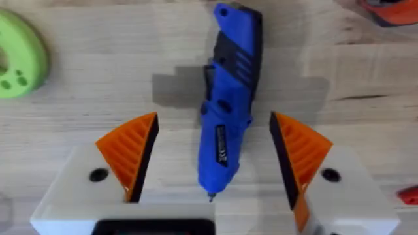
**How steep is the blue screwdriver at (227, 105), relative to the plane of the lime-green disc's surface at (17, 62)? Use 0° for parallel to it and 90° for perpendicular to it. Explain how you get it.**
Ends: lower (210, 201); upper (244, 4)
Axis, upper to lower (right, down, forward): [-0.14, 0.92, 0.37]
Other normal: [-0.04, 0.43, -0.90]
Result: 3 deg

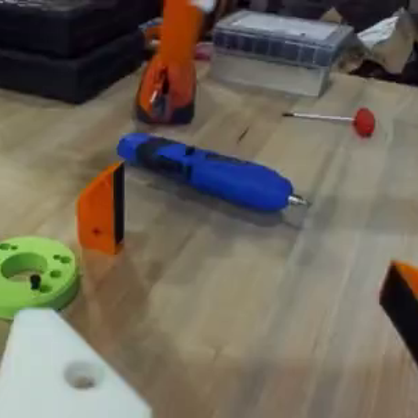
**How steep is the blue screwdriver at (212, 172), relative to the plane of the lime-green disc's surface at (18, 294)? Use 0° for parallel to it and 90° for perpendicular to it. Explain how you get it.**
Ends: right (307, 204); left (118, 142)
Axis, left to right (right, down, forward): [0.87, 0.32, -0.38]
Other normal: [0.09, -0.83, -0.55]
Result: 1 deg

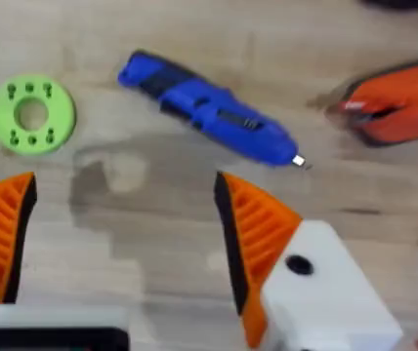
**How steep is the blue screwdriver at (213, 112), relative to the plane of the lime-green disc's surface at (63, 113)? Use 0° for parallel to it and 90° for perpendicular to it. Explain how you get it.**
Ends: left (126, 61); right (307, 168)
Axis, right to left (right, down, forward): [-0.84, -0.51, -0.19]
Other normal: [0.24, -0.01, -0.97]
Result: 1 deg

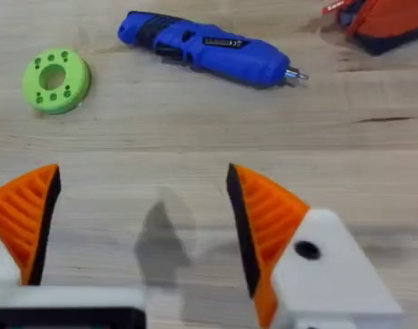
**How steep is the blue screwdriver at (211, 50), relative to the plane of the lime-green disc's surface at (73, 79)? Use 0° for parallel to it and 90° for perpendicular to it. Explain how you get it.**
Ends: right (306, 81); left (120, 21)
Axis, left to right (right, down, forward): [0.91, 0.40, -0.12]
Other normal: [-0.02, -0.23, -0.97]
Result: 0 deg

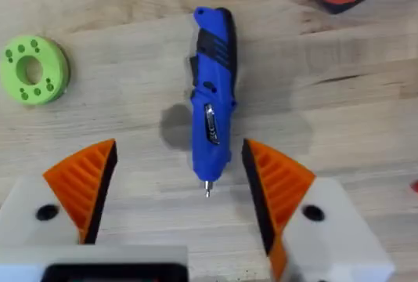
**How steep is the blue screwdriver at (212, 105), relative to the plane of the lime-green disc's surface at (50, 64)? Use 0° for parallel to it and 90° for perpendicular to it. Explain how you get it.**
Ends: upper (216, 7); lower (209, 197)
Axis, lower to upper (right, down, forward): [0.04, -0.99, -0.13]
Other normal: [-0.02, 0.18, -0.98]
Result: 3 deg

